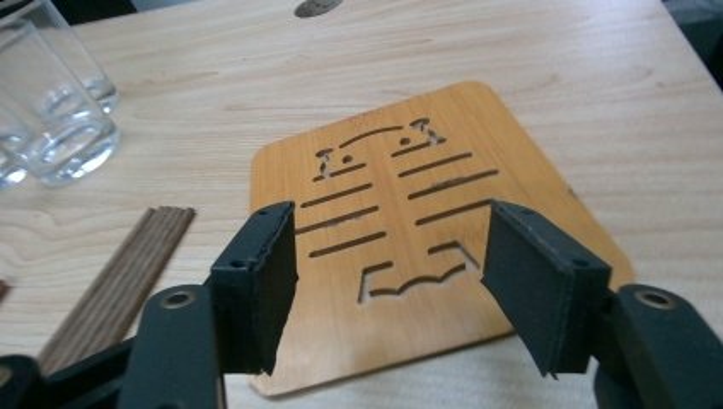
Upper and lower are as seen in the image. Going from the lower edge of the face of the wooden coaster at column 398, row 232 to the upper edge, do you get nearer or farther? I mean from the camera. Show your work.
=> Normal (right, down, forward): (-0.25, -0.62, -0.75)
Result: Farther.
